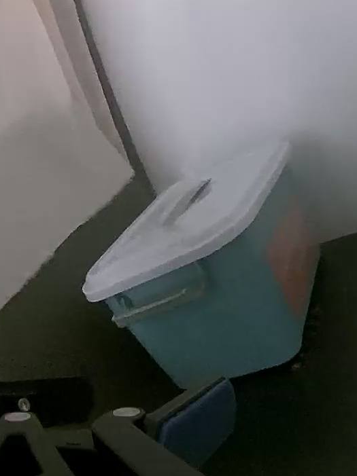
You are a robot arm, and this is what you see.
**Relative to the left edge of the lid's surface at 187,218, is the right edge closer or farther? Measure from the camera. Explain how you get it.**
Normal (right, down, forward): (-0.48, -0.82, -0.30)
Result: Closer.

